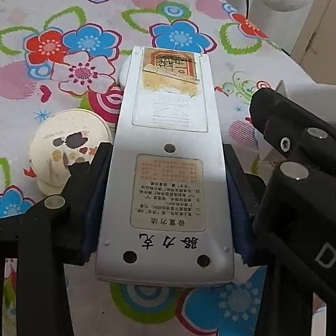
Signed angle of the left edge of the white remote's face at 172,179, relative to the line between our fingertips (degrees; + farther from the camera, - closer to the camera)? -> -7
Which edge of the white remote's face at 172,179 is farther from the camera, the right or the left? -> right
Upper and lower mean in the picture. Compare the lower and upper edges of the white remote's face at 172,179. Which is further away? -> upper
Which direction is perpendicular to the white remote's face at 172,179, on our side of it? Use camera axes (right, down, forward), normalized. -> x=0.15, y=-0.51, z=-0.85
